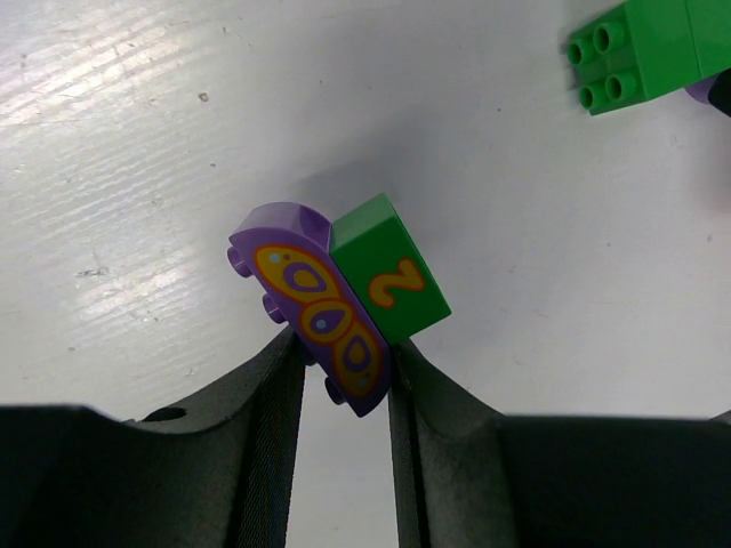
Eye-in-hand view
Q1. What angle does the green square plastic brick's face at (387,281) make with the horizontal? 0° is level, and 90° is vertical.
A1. 11°

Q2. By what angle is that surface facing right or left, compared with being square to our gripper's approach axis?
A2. 3° right

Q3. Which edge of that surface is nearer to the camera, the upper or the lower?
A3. the upper edge

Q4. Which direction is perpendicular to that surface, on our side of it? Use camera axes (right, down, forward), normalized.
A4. [0.04, 0.36, -0.93]

